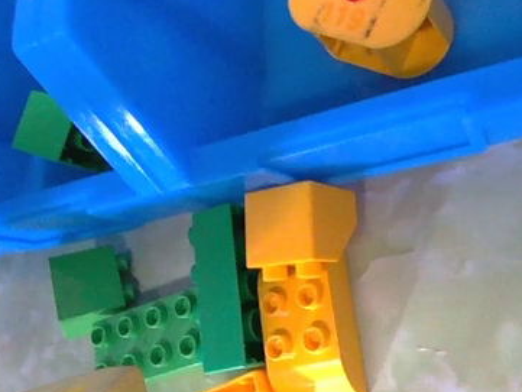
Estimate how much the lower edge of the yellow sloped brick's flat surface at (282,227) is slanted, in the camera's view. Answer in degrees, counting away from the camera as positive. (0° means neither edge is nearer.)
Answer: -5
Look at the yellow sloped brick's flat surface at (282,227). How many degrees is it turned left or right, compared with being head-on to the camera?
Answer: left by 37°
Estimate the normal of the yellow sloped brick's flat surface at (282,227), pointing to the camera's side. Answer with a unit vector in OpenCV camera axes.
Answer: x=-0.63, y=-0.12, z=-0.77
